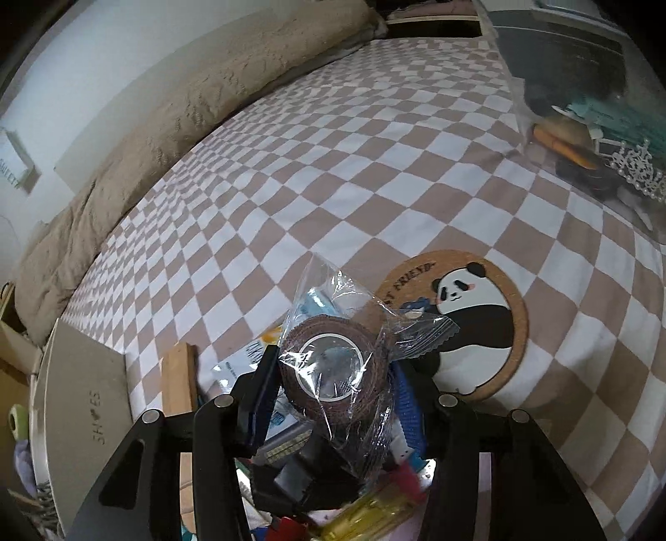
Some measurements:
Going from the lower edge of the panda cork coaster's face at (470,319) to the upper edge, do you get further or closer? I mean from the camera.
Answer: Further.
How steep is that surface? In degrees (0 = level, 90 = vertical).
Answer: 2°.
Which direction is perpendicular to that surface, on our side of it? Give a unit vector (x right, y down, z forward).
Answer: x=-0.34, y=-0.51, z=-0.79
